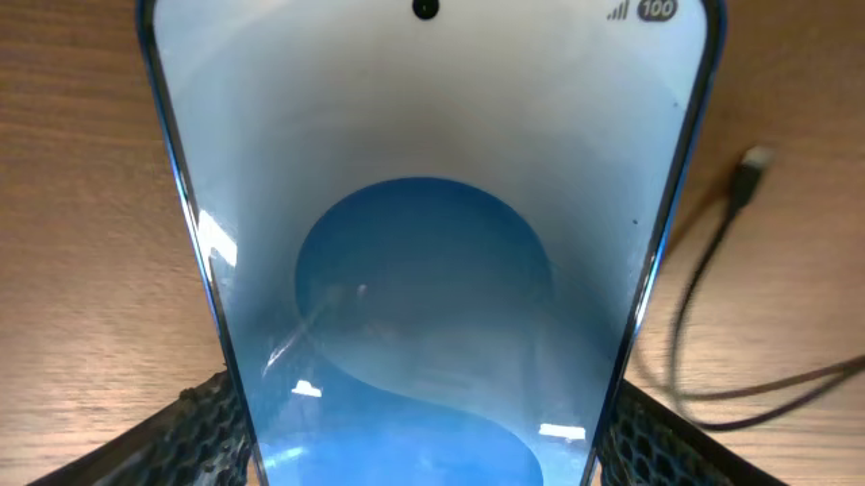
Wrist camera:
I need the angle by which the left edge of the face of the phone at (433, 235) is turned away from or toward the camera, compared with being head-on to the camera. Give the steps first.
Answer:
Normal (right, down, forward): [-0.04, 0.43, -0.90]
Result: away by 3 degrees
